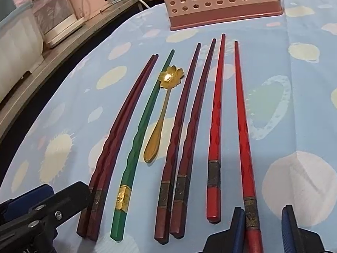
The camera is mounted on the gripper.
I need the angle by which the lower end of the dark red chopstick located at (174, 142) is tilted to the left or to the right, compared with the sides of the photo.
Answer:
Left by 11 degrees.
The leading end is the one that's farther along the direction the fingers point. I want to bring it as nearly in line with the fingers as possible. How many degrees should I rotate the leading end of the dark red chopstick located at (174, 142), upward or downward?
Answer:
Turn it down by 38 degrees.
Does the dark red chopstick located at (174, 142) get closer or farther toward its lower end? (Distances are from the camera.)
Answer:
Closer.
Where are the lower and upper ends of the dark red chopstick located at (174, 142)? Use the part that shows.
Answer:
(160, 243) and (199, 43)
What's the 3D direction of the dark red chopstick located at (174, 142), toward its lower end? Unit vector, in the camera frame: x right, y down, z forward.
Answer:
(-0.17, 0.71, -0.68)
